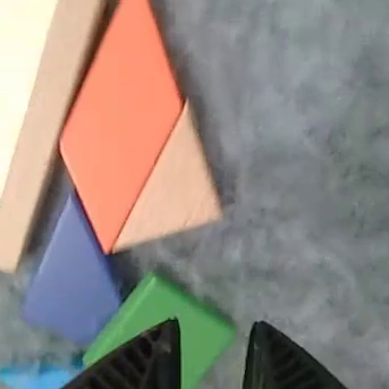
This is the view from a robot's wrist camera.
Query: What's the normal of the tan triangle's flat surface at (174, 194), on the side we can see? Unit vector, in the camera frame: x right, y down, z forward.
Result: [-0.04, 0.30, -0.95]
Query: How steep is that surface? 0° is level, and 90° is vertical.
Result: 1°
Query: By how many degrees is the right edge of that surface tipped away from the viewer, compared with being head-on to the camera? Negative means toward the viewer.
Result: -5
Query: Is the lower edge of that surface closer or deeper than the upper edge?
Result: Deeper
